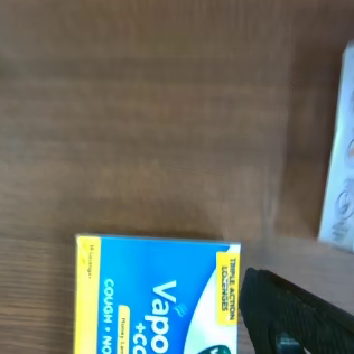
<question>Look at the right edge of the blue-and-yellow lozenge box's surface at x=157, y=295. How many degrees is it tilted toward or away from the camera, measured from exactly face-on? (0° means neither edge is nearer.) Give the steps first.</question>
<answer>Normal (right, down, forward): [0.13, -0.08, -0.99]
Result: away by 4 degrees</answer>
